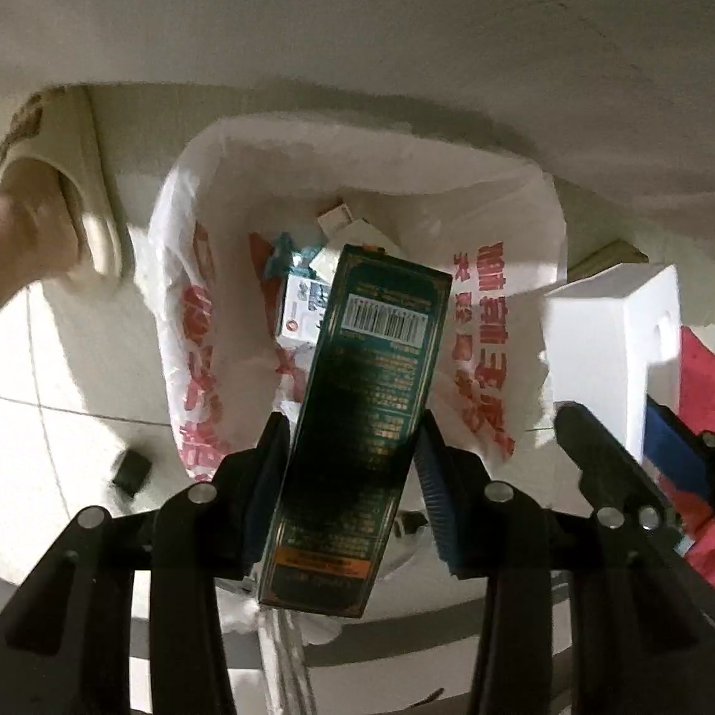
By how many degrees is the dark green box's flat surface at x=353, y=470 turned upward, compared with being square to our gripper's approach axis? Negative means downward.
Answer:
24
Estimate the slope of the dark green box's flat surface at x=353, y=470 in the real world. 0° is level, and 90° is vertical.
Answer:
27°
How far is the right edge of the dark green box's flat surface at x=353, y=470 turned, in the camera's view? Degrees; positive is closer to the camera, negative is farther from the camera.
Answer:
-4
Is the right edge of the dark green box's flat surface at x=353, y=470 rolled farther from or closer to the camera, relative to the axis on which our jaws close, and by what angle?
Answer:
Farther by 3°
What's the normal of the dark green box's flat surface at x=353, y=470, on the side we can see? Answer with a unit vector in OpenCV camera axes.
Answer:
(0.08, -0.07, -0.99)
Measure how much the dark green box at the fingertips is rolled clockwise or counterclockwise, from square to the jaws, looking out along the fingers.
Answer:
CW by 15°
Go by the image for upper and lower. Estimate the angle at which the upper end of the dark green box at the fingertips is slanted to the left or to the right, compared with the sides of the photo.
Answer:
Right by 15°
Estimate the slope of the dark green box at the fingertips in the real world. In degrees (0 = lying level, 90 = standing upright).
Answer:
20°
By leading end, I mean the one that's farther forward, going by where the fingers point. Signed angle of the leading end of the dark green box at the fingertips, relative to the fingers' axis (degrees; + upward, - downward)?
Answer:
66
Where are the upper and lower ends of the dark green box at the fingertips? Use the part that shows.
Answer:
x=400, y=257 and x=307, y=616
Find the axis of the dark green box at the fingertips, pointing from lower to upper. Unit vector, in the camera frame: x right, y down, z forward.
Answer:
(0.24, -0.97, 0.07)
